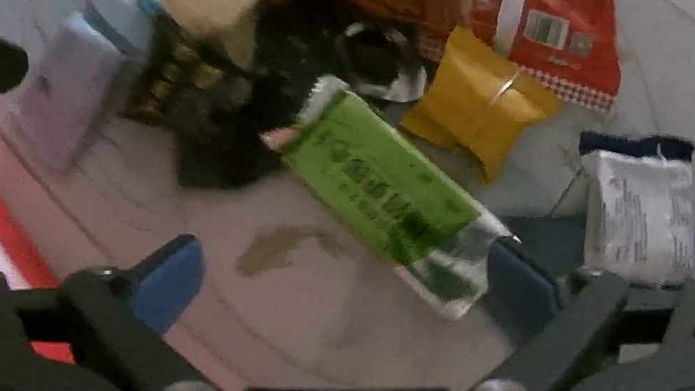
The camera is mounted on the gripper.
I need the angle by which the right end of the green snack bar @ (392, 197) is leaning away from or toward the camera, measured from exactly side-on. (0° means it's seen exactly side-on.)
toward the camera by 5°
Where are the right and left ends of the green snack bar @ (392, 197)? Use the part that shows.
(490, 289) and (295, 103)
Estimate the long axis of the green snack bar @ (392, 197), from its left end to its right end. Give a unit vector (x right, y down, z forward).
(0.71, 0.69, -0.14)
